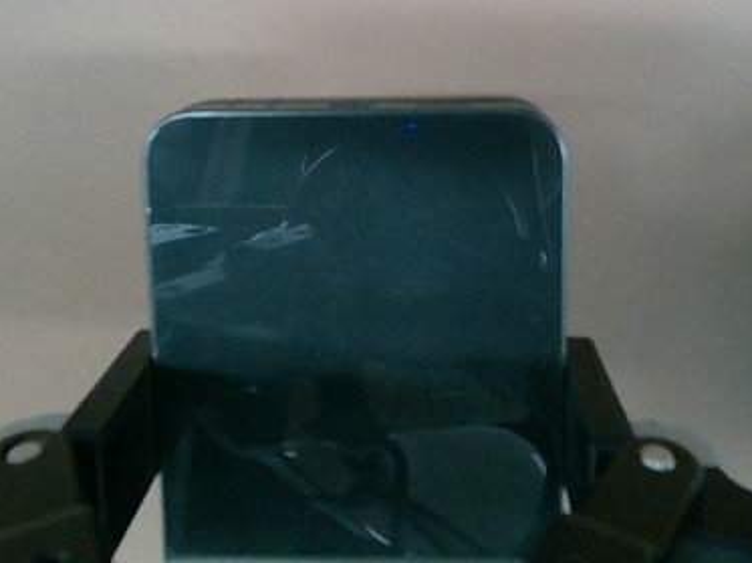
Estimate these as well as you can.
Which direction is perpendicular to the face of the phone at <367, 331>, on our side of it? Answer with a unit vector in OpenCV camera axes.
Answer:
x=-0.09, y=0.27, z=-0.96
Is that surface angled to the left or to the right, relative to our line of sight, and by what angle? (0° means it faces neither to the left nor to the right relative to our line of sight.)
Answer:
6° left
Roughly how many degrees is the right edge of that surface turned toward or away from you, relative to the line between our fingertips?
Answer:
2° toward
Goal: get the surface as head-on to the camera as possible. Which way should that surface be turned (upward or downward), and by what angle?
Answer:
turn it 19° up
